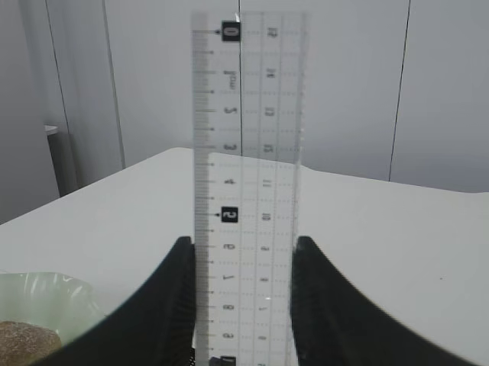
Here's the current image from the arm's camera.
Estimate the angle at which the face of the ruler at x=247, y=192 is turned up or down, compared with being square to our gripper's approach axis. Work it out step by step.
Normal (right, down, forward): (0.08, 0.25, -0.97)
Fingers: (-0.02, -0.45, 0.89)
Result: Up by 12°.
